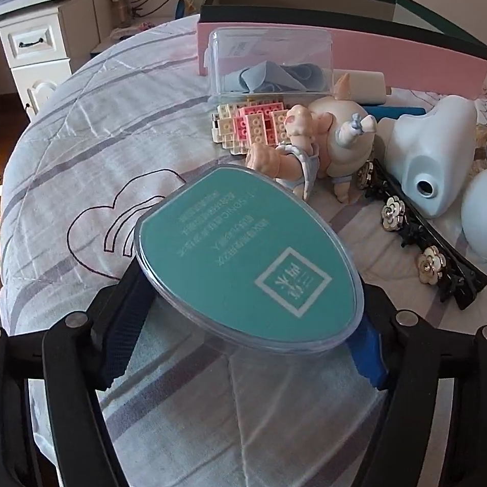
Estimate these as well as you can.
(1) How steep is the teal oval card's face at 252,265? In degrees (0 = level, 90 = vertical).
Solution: 5°.
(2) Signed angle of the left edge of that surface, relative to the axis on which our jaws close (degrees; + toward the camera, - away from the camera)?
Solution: 3
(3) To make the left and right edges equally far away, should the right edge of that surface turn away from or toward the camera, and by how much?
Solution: Turn it toward the camera by 7°.
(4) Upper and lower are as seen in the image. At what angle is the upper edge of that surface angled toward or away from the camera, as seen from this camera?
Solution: Away by 28°.
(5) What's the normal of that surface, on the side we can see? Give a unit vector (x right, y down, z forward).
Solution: x=0.08, y=-0.53, z=-0.85
